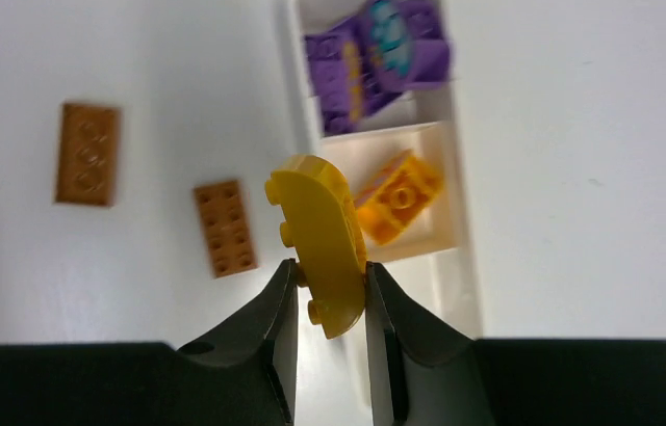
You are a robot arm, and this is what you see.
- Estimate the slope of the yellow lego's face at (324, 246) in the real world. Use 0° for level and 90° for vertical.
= 21°
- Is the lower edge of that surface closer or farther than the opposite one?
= Farther
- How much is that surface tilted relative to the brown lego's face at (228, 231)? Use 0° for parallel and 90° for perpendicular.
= 23°
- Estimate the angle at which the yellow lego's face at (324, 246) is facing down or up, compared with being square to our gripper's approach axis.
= Up by 31°
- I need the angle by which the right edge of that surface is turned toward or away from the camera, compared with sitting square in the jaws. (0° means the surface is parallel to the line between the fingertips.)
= Toward by 4°
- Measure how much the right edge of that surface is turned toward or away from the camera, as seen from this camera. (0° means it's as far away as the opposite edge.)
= Toward by 6°
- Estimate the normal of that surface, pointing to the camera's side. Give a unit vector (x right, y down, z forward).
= [-0.07, 0.31, -0.95]
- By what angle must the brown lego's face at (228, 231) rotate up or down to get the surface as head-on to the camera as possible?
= Turn it up by 6°
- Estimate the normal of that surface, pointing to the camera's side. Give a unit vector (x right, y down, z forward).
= [0.24, 0.07, -0.97]
